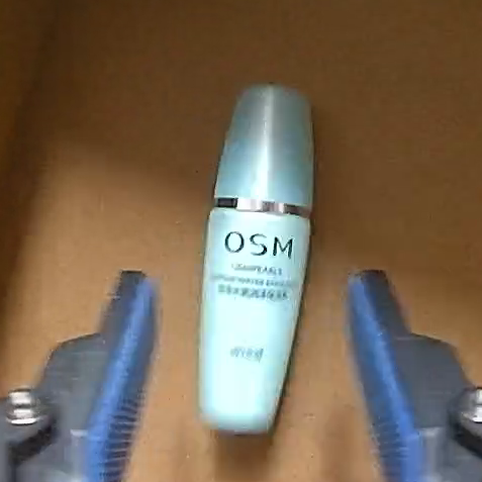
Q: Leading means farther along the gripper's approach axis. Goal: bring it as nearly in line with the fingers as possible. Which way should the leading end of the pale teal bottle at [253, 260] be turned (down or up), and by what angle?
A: turn it 69 deg down
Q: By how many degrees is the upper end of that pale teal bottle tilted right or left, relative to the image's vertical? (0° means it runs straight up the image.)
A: 6 deg right
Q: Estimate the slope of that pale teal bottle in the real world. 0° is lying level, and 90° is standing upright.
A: 5 deg
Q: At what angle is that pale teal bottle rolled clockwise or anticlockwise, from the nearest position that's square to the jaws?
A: 6 deg clockwise
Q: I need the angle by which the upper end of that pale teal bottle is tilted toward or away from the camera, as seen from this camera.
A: 7 deg toward
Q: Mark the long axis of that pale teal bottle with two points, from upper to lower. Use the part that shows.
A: [270, 84] and [235, 435]
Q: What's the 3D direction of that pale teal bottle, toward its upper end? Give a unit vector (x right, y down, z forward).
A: (0.10, -0.99, -0.08)
